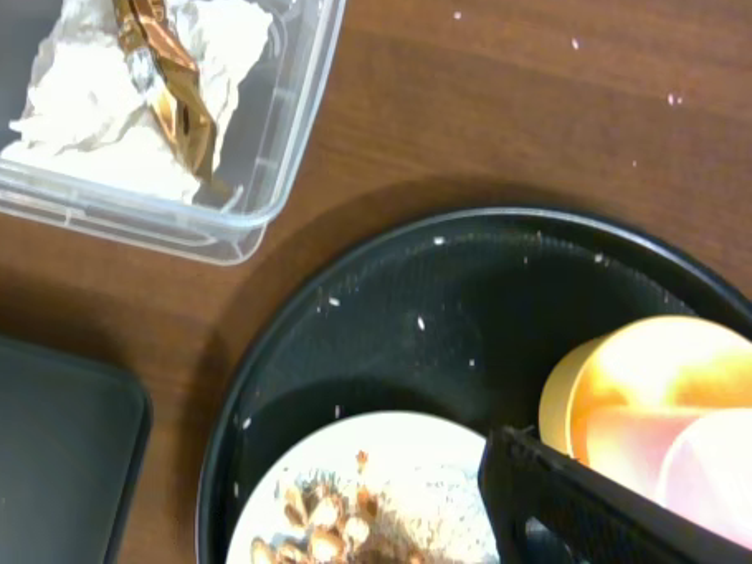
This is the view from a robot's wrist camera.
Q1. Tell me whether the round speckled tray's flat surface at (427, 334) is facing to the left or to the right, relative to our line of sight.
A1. To the right.

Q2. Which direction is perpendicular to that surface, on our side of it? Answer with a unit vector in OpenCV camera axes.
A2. (0.29, -0.11, -0.95)

